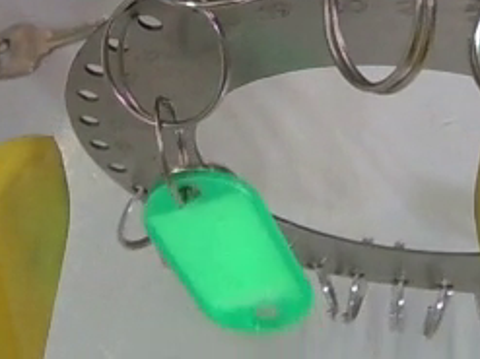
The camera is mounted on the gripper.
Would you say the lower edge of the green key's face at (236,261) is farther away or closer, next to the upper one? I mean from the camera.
farther away
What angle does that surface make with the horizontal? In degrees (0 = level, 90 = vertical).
64°
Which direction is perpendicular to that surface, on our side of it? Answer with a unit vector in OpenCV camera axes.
(0.01, 0.65, -0.76)
